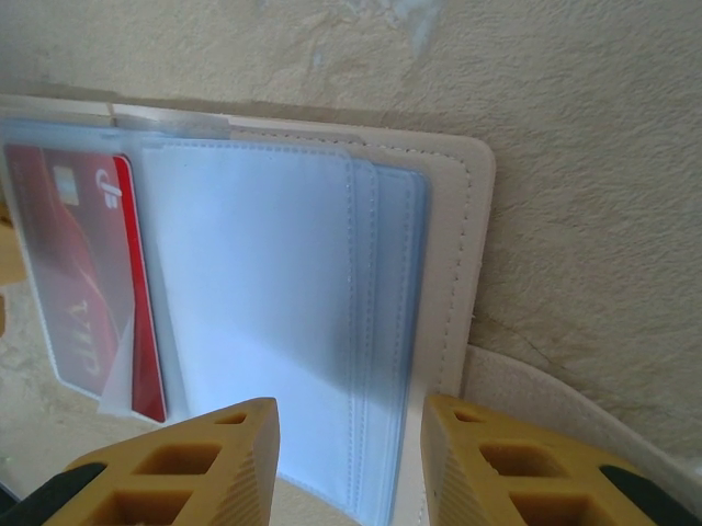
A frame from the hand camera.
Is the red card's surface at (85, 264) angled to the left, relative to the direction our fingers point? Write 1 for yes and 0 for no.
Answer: 1
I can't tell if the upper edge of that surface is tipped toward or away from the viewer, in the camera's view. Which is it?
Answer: toward the viewer
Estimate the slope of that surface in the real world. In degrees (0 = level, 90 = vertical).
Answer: 2 deg
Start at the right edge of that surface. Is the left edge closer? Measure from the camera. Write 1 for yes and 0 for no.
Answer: 0
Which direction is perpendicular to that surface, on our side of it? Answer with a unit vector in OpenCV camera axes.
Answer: [-0.45, 0.30, -0.84]
